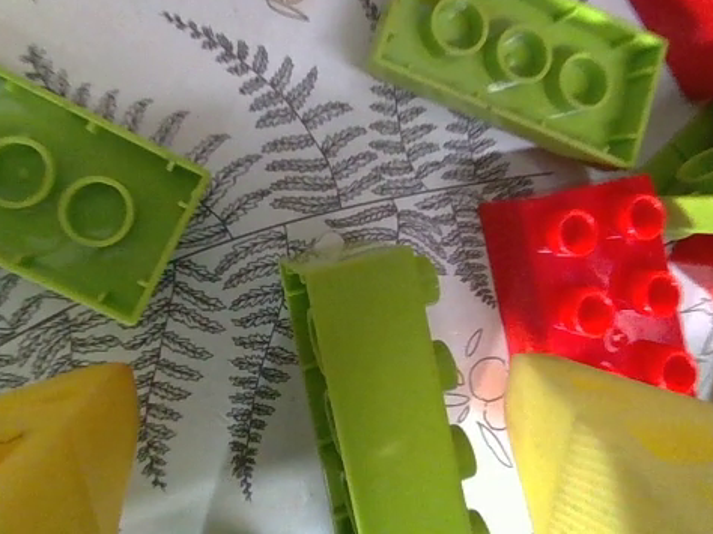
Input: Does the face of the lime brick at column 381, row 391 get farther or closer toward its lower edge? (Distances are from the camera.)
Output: farther
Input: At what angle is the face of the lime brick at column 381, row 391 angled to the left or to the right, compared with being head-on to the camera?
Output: 17° right
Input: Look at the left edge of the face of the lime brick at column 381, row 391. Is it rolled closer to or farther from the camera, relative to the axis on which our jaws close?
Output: closer
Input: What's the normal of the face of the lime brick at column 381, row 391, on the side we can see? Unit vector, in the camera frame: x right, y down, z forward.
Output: [0.25, 0.10, -0.96]
